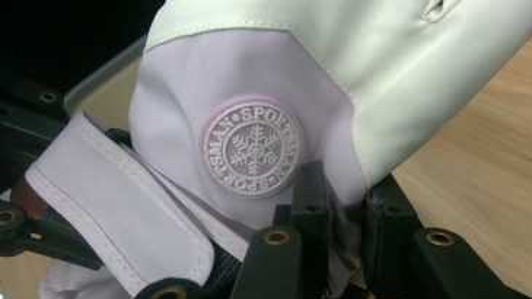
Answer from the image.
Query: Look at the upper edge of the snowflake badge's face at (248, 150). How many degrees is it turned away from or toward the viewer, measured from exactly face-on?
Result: 13 degrees toward
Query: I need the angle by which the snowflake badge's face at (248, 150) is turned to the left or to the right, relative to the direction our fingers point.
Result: 9 degrees right
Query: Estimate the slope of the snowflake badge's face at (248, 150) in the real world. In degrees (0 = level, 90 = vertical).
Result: 52 degrees
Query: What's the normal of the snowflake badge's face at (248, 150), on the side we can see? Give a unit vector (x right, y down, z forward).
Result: (0.04, 0.21, -0.98)
